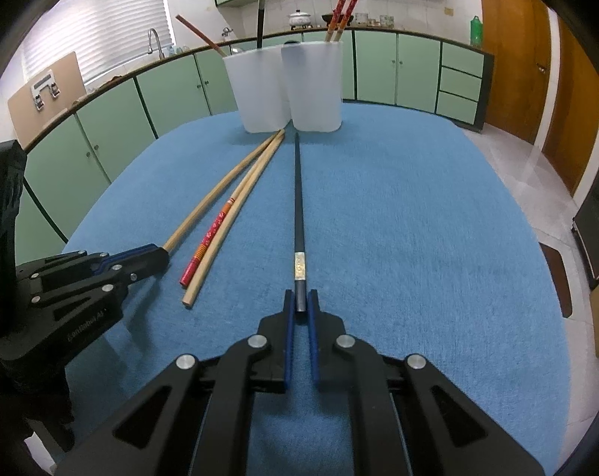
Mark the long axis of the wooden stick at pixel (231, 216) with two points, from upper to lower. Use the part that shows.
(284, 131) and (186, 306)

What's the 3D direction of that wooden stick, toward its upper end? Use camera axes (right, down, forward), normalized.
[0.22, -0.76, 0.62]

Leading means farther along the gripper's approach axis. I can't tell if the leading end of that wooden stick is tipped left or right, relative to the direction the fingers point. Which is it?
right

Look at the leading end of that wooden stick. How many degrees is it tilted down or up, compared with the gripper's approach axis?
37° up

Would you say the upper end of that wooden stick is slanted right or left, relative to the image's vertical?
right

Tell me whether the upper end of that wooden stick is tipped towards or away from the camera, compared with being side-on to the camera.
away

